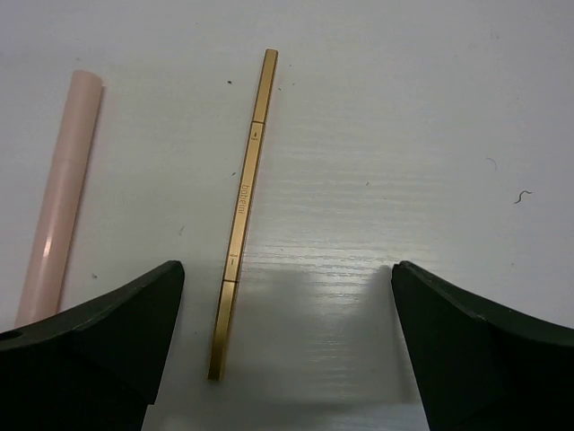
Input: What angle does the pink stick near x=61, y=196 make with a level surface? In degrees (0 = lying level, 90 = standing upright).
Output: 1°
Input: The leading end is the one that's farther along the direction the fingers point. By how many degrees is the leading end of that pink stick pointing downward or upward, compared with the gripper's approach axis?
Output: Up by 29°
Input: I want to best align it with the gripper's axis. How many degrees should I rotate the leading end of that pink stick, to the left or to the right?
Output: Turn it left by 5°
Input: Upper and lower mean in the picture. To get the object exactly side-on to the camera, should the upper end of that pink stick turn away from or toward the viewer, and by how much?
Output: Turn it toward the viewer by 12°
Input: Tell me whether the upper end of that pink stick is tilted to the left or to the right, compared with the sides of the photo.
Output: Right
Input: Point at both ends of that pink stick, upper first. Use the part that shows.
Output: x=87, y=72 and x=35, y=326
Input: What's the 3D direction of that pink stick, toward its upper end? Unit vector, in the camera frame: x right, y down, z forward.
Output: x=0.07, y=-0.97, z=0.22
